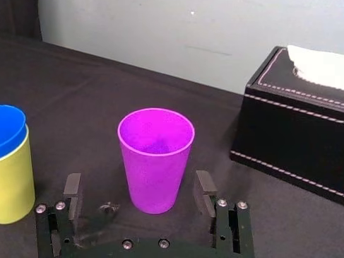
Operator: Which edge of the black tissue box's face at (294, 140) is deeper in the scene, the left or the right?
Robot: the left edge
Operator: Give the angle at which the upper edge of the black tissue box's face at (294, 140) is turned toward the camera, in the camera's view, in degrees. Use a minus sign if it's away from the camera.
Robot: 33
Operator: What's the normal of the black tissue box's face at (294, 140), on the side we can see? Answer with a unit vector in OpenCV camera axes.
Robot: (-0.48, 0.51, -0.71)
